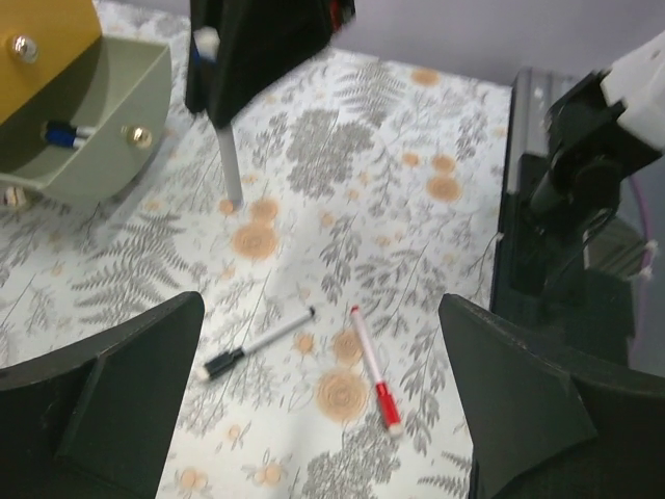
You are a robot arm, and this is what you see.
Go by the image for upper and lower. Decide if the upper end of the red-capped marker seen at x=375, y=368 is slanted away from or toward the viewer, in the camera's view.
away from the viewer

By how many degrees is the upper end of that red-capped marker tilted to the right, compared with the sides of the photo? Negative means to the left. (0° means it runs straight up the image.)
-18

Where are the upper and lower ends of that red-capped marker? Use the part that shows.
x=354, y=306 and x=397, y=436

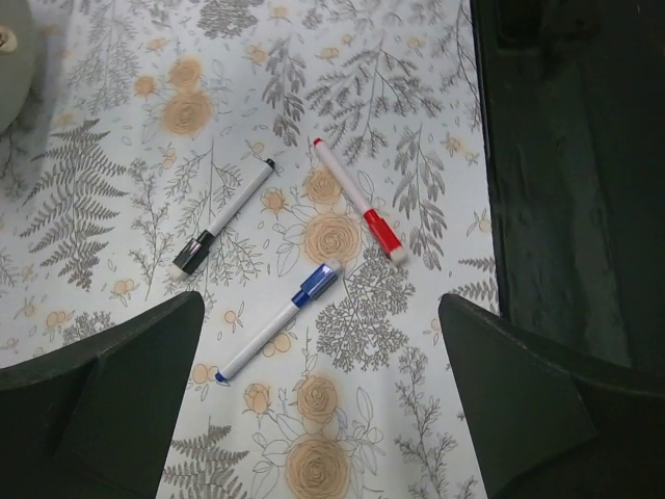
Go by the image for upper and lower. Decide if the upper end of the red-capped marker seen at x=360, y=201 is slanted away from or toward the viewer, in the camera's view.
away from the viewer

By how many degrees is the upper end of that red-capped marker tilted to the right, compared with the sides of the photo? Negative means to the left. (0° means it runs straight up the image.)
-36

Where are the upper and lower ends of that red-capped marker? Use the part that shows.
x=315, y=139 and x=403, y=261

